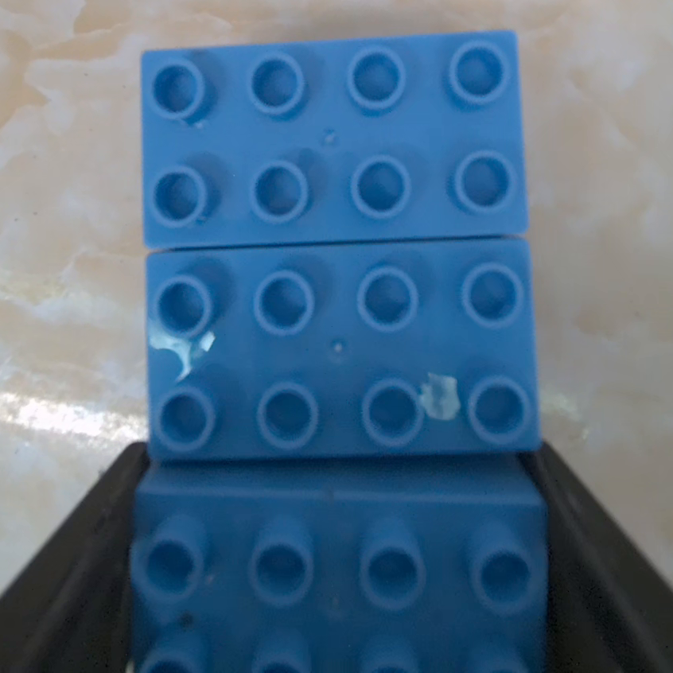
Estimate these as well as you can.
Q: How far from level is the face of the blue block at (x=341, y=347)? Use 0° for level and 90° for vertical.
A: 1°
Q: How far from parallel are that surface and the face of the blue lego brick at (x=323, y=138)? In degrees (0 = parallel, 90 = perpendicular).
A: 0°
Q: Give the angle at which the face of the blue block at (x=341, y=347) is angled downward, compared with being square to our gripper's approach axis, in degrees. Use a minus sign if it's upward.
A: -30
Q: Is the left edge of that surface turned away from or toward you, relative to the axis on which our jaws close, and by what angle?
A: Away from me by 1°
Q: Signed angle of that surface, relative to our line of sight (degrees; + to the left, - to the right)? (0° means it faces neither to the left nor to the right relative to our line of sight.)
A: 1
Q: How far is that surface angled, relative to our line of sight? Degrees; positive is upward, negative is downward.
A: -12
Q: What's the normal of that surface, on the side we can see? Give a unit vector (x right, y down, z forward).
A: x=-0.02, y=0.19, z=-0.98
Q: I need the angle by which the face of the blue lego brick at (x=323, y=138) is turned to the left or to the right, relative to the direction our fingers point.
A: To the left by 1°
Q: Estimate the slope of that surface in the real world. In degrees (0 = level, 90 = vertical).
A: 1°
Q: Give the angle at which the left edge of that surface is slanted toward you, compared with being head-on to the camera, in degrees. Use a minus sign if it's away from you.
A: -3
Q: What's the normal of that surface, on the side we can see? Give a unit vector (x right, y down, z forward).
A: x=-0.02, y=0.19, z=-0.98
